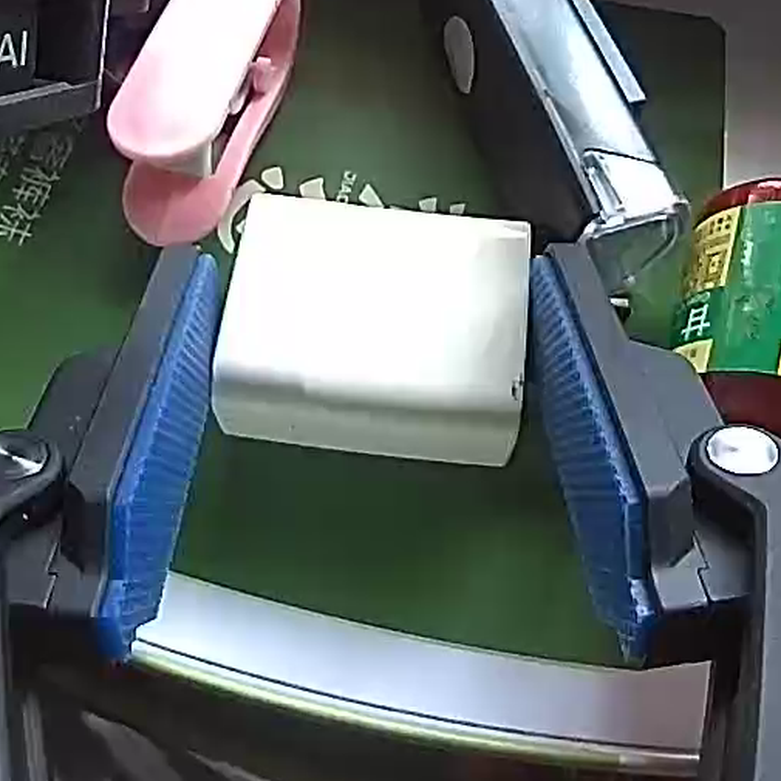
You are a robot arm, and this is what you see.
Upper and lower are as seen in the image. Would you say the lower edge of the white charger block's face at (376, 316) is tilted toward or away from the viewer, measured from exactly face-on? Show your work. Normal (right, down, forward): (0.03, -0.30, -0.95)
Result: Toward
